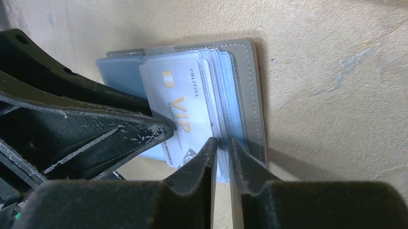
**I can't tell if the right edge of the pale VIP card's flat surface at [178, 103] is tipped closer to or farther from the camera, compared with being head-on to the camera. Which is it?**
closer

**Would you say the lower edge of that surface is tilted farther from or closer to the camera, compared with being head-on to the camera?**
farther

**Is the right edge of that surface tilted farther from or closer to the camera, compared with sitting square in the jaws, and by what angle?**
closer by 28 degrees

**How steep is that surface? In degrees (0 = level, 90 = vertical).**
8 degrees

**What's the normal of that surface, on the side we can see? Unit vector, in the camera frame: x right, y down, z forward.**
[-0.55, 0.37, -0.75]

